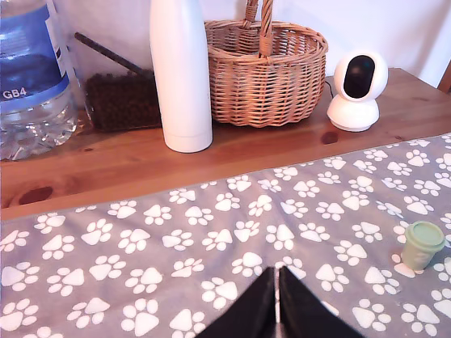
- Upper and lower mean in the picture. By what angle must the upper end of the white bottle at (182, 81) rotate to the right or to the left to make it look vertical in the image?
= turn it 7° right
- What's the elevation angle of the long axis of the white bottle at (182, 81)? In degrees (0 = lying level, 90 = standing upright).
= 87°
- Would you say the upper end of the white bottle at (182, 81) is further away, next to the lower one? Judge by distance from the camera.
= nope
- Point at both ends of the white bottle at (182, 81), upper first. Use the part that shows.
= (173, 0) and (191, 152)
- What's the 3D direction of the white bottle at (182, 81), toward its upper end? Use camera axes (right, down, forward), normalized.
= (-0.03, -0.78, -0.63)
